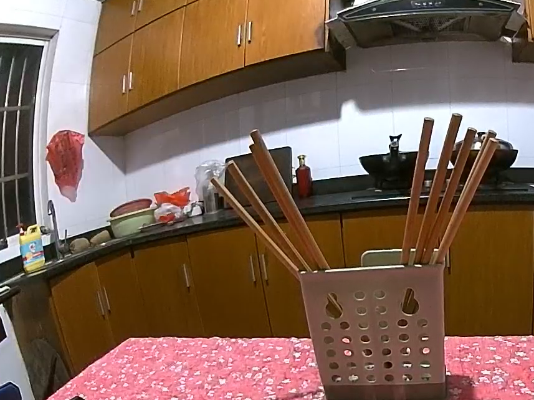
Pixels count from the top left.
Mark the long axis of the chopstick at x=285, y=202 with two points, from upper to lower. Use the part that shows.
x=250, y=132 and x=323, y=271
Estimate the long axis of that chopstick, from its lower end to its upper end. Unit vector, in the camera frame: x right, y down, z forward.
(-0.49, -0.85, -0.18)
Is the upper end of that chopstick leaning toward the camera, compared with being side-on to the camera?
yes
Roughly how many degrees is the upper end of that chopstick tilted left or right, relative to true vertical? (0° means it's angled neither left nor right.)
22 deg left
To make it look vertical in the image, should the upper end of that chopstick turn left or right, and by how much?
turn it 28 deg right
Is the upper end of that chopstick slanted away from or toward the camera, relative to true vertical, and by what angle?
11 deg toward
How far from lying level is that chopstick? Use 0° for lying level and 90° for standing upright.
66 deg
